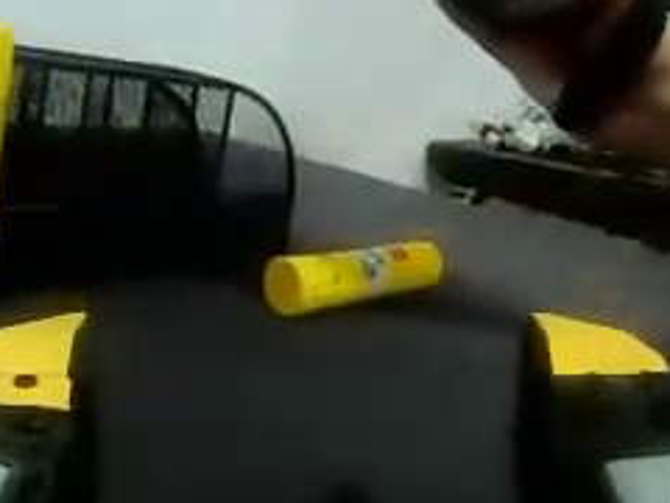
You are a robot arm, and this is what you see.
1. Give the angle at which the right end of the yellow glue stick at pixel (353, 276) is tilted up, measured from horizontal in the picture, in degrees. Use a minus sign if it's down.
8
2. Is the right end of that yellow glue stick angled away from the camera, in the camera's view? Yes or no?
yes
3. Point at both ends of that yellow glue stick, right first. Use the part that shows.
(443, 261) and (263, 287)
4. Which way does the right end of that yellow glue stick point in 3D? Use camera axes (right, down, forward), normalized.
[0.74, -0.07, 0.67]
